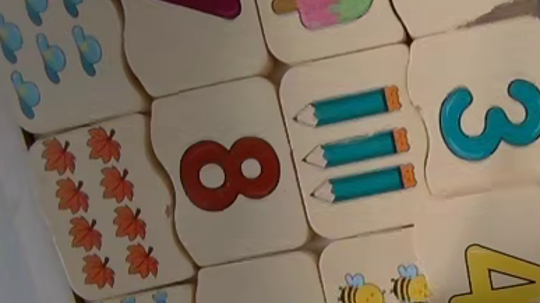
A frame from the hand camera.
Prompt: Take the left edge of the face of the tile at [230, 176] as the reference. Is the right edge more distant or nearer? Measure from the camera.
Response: Nearer

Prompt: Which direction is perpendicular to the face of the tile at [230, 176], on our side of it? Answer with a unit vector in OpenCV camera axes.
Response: [-0.33, -0.01, -0.94]

